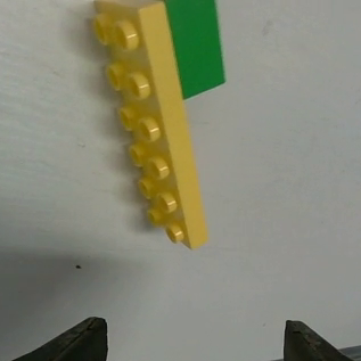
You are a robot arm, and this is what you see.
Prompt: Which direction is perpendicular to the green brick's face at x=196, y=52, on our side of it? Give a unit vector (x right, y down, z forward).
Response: [0.52, 0.35, -0.78]

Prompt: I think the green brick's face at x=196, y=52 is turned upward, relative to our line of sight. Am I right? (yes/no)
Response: No

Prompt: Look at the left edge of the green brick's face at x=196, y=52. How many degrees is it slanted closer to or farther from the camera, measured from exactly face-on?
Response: Closer by 34°

